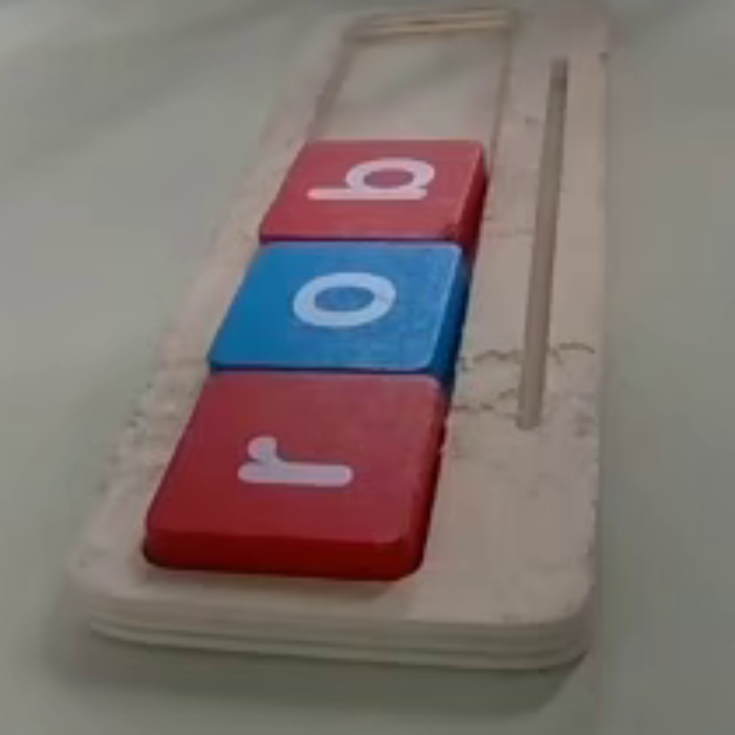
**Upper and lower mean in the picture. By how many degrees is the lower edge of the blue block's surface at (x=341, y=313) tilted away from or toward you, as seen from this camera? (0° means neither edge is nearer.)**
55° toward me

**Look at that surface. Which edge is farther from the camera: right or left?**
the left edge

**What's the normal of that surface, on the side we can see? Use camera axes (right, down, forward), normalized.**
x=-0.11, y=-0.79, z=-0.60

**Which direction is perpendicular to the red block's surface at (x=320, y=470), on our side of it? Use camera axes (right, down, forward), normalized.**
x=-0.11, y=-0.78, z=-0.62

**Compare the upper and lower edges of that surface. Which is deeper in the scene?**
the upper edge

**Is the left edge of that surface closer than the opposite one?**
nope

